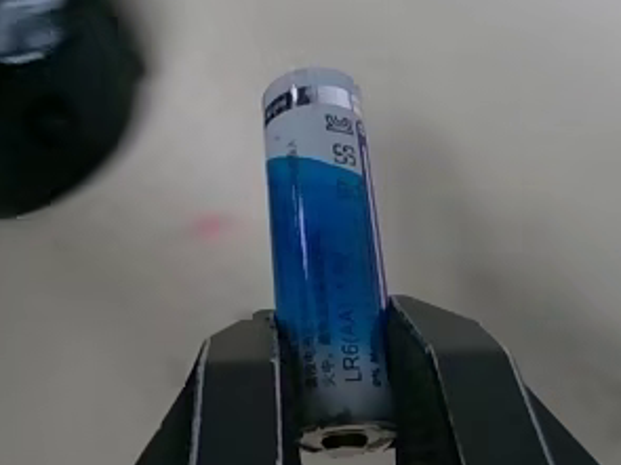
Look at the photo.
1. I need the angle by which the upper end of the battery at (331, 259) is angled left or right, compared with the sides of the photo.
left by 7 degrees
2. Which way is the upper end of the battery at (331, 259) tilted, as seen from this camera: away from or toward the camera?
away
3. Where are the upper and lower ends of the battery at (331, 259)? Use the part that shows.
(308, 69) and (354, 448)
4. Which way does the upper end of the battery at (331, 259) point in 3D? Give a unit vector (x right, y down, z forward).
[-0.09, -0.85, 0.52]
